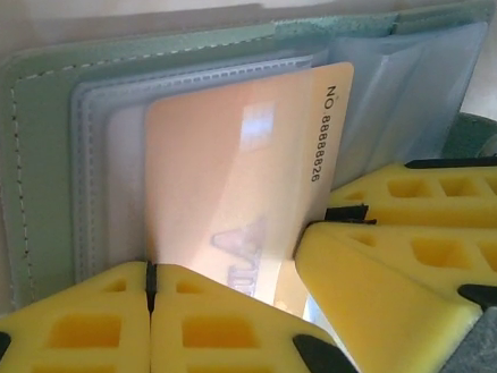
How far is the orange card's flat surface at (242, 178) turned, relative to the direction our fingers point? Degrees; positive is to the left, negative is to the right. -29
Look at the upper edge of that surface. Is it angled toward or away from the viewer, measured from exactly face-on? Toward the viewer.
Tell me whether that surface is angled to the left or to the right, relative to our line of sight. To the right.
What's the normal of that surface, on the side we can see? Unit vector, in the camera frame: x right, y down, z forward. [0.63, 0.46, -0.63]
